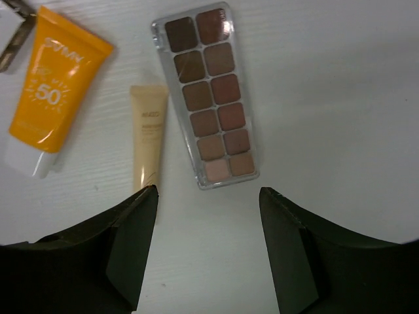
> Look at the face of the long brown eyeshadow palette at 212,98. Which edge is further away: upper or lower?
lower
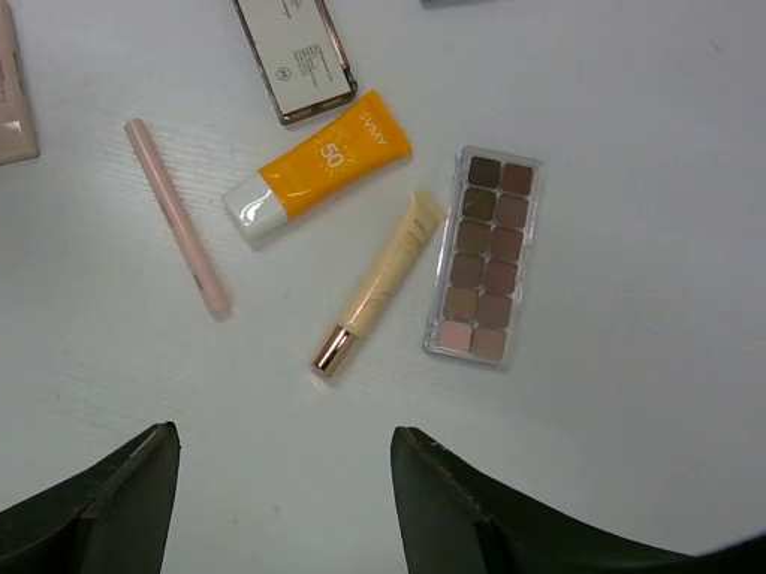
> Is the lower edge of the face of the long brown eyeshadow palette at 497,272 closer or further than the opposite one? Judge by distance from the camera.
closer
